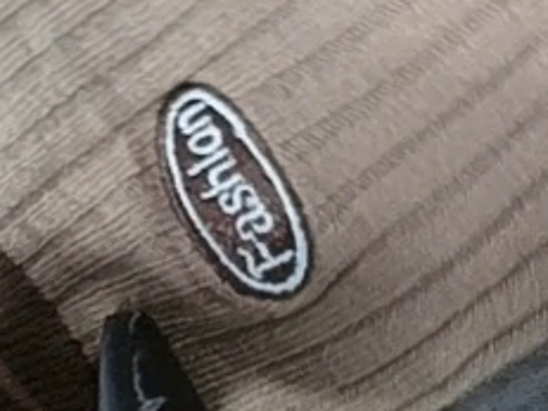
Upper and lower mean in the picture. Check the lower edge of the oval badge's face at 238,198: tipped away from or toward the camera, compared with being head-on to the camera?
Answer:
Away from the camera
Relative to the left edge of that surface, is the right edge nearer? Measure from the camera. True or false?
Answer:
True
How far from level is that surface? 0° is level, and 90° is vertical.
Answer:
2 degrees
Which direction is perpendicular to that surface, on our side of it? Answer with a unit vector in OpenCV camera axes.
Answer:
[-0.22, 0.16, -0.96]
